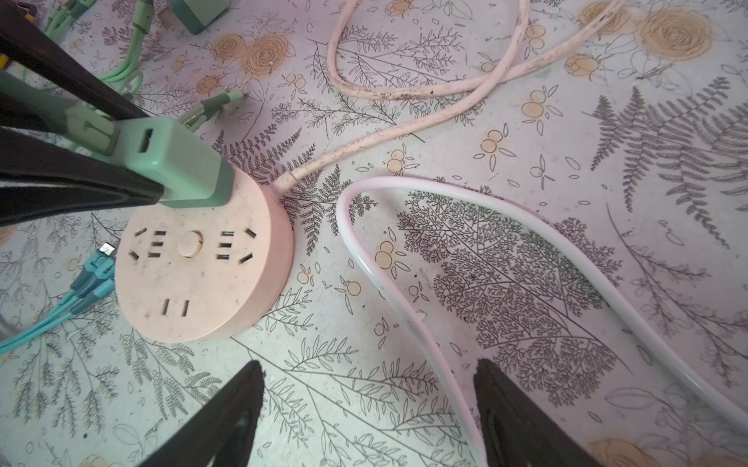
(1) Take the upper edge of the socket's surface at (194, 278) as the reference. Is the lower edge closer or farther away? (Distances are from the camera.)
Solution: closer
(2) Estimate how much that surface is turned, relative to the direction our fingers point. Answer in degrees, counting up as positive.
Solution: 42
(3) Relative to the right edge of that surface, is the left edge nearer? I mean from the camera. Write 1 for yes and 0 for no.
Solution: 0
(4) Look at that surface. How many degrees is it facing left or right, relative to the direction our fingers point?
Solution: 13° left
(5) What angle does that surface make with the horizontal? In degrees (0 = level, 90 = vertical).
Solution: 2°
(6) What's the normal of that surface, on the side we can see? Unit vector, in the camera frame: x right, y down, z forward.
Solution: x=-0.15, y=-0.23, z=-0.96
